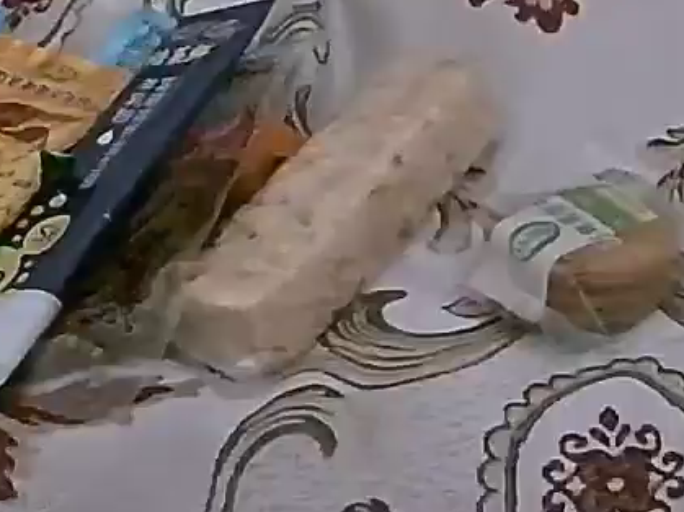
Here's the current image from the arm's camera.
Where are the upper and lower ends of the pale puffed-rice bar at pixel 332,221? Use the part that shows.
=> 476,69 and 188,372
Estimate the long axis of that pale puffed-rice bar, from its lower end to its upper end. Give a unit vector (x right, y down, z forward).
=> (0.54, -0.60, 0.59)
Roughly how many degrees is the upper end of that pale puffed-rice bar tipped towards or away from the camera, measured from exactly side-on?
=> Away from the camera by 38°.
